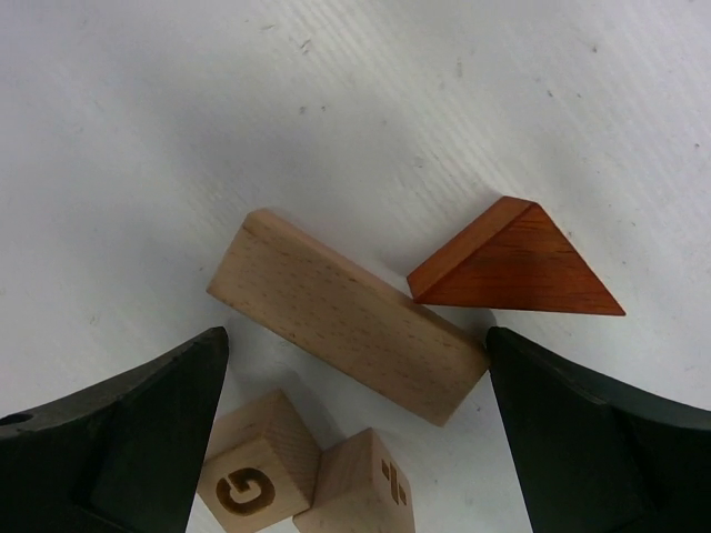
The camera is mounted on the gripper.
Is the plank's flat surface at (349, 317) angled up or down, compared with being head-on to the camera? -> down
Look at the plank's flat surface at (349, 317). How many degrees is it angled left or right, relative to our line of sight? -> left by 3 degrees
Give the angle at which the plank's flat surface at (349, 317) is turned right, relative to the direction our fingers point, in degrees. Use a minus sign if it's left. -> -1
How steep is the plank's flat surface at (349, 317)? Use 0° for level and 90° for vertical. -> 2 degrees
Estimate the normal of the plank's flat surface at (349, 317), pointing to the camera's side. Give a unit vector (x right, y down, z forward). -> [-0.03, 0.20, -0.98]
